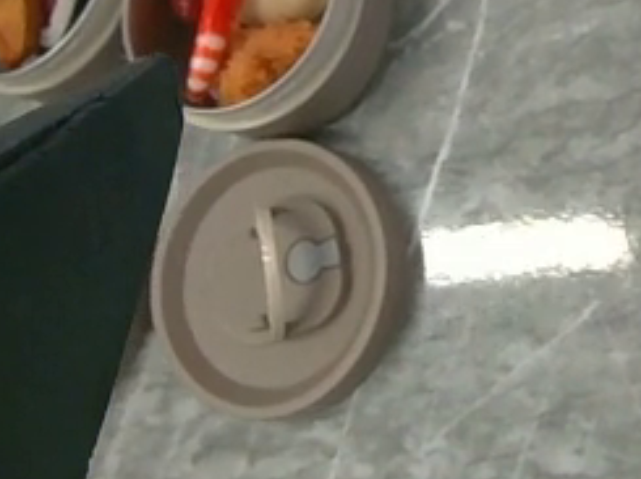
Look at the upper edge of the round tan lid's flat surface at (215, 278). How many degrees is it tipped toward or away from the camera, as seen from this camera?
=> 5 degrees away
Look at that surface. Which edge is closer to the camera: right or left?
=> right
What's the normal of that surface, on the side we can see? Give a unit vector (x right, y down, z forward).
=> [-0.53, -0.09, -0.84]
